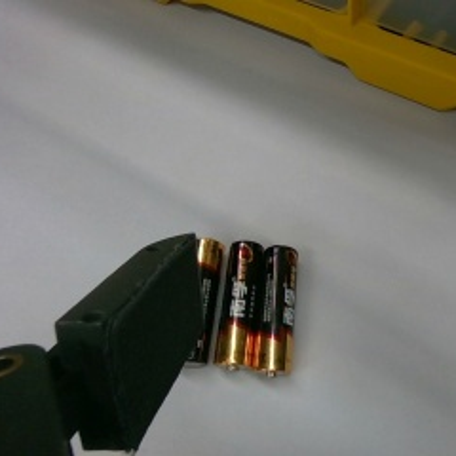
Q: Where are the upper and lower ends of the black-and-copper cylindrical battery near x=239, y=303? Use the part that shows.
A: x=248, y=241 and x=231, y=369
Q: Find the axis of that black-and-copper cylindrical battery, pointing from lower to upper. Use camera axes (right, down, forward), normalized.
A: x=0.14, y=-0.90, z=0.42
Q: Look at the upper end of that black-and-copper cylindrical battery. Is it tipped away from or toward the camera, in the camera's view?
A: away
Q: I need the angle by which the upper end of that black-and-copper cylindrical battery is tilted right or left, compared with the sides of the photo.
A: right by 8 degrees
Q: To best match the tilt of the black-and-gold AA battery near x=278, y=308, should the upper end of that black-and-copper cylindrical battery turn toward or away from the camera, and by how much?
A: turn it toward the camera by 2 degrees
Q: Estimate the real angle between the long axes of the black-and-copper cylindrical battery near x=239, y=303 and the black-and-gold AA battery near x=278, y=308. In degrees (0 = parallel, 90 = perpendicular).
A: 2 degrees
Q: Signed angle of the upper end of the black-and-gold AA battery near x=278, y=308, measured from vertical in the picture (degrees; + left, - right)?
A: -7
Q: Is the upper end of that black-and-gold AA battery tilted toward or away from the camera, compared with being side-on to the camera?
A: away
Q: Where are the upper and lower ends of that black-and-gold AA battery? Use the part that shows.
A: x=286, y=246 and x=270, y=375
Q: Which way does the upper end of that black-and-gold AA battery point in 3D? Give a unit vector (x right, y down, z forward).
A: x=0.17, y=-0.91, z=0.39
